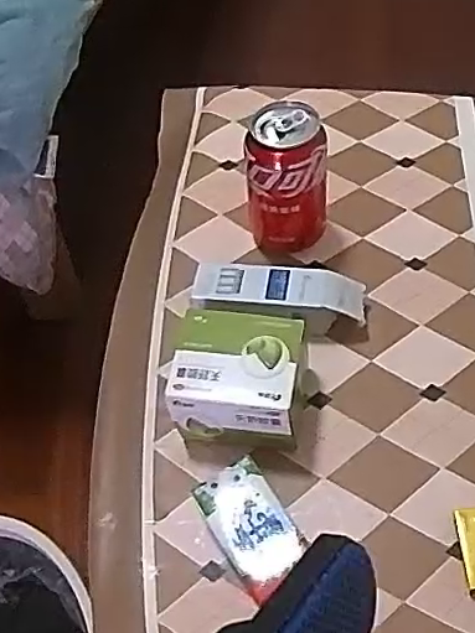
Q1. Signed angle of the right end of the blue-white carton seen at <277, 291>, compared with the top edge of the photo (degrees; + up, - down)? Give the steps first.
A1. Ends: right <367, 299>; left <188, 282>
Result: -6

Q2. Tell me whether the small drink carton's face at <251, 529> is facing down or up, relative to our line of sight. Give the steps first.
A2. Normal (right, down, forward): x=-0.12, y=-0.58, z=-0.81
Result: Up

